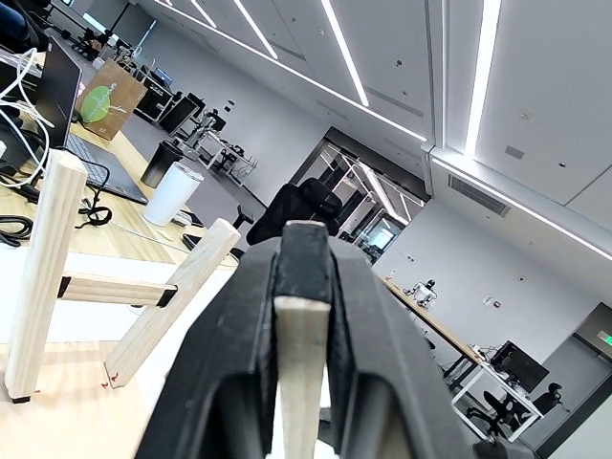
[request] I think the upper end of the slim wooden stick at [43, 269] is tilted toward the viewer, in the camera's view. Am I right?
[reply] Yes.
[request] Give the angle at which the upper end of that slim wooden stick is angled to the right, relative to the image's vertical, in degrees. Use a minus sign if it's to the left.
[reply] 12
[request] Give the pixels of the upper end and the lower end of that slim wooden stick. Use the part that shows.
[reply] [70, 153] and [17, 402]
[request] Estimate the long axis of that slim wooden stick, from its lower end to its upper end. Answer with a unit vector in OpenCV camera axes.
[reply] [0.37, -0.92, -0.15]
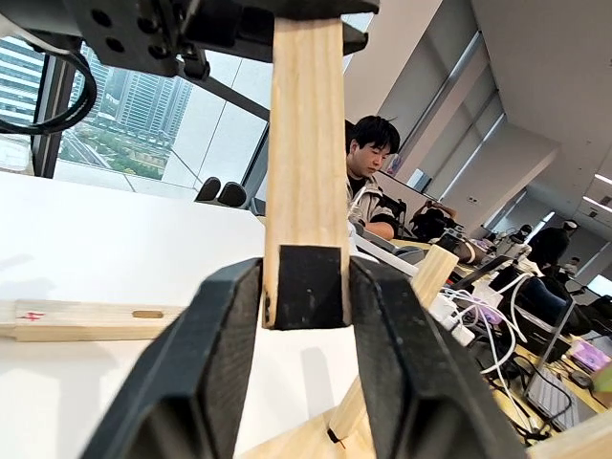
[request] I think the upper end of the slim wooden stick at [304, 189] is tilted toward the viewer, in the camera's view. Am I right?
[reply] No.
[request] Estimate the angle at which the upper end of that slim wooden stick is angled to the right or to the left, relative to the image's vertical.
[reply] 2 degrees right.
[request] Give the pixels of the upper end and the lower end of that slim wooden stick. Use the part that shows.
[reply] [310, 17] and [300, 328]
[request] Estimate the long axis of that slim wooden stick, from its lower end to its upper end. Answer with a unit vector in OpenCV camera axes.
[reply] [0.03, -0.94, 0.35]
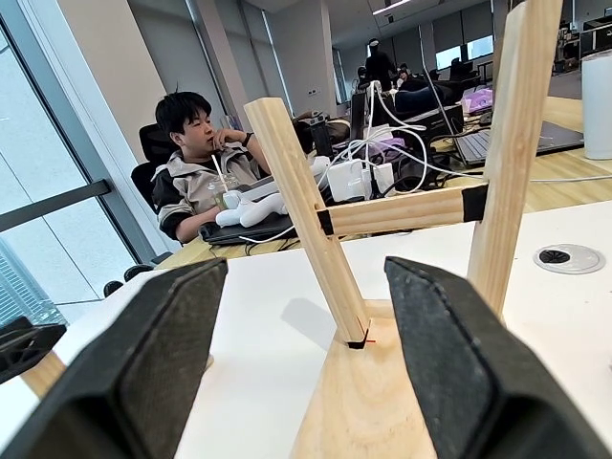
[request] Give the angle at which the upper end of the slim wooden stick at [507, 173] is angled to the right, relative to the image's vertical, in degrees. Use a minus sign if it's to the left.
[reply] 9
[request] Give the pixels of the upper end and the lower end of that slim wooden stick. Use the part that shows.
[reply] [533, 0] and [482, 312]
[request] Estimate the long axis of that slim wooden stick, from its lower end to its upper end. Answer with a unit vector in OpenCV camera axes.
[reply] [-0.05, -0.96, -0.28]
